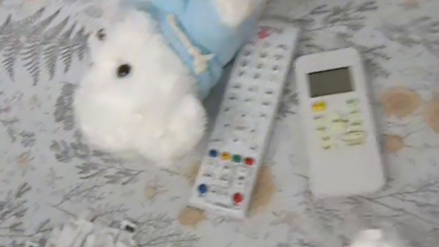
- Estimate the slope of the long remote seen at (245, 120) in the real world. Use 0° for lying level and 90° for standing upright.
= 3 deg
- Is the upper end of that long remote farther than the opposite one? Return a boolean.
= True
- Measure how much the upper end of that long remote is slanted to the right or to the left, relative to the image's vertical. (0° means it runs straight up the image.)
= 18 deg right
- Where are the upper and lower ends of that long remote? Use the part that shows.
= (277, 21) and (215, 214)
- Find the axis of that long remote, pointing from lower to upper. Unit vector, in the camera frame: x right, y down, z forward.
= (0.30, -0.87, 0.40)
